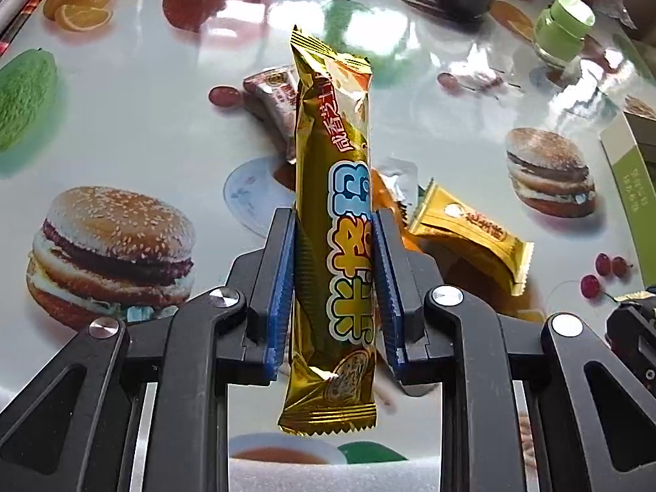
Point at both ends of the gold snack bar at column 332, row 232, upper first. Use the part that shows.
column 331, row 28 and column 331, row 434
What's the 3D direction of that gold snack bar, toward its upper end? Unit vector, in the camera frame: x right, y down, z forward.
[0.00, -0.98, 0.18]
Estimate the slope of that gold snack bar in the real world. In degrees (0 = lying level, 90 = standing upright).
10°
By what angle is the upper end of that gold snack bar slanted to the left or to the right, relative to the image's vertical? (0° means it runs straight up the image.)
0°
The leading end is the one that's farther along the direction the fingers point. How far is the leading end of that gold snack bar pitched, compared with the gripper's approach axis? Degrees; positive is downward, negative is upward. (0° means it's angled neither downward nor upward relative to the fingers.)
-46
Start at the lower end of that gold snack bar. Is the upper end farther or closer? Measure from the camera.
farther
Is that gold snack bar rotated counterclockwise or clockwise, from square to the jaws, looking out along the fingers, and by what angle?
0°
